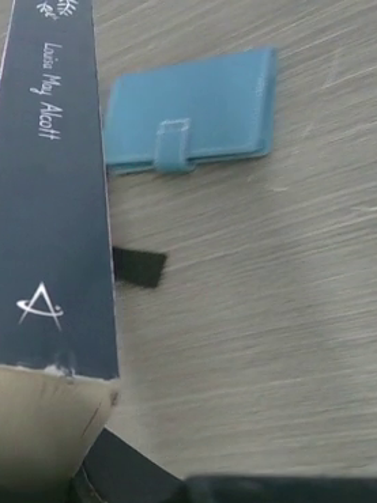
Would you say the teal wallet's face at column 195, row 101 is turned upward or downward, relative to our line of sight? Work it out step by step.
Normal (right, down, forward): (-0.25, -0.35, -0.90)
Result: Upward.
